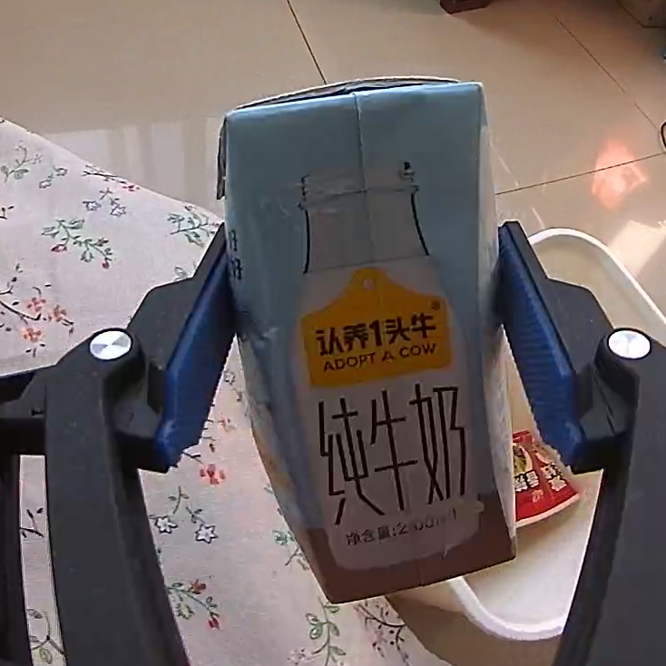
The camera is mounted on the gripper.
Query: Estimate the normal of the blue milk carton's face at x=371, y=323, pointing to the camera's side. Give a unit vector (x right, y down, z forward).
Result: [0.07, 0.32, -0.95]
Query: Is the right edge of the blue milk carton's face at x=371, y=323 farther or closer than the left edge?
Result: Farther.
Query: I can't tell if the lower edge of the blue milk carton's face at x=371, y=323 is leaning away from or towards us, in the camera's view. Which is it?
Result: Away from us.
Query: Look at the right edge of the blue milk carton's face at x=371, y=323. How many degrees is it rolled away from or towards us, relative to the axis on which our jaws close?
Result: 7 degrees away from us.
